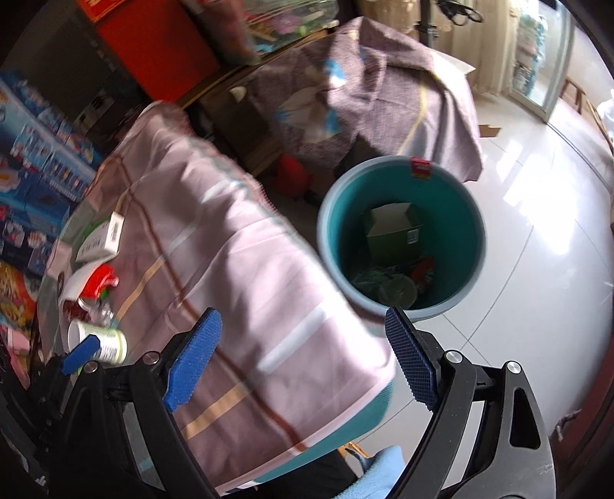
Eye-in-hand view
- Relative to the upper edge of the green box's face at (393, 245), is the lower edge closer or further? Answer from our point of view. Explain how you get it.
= Normal (right, down, forward): x=0.04, y=0.73, z=-0.69
Result: further
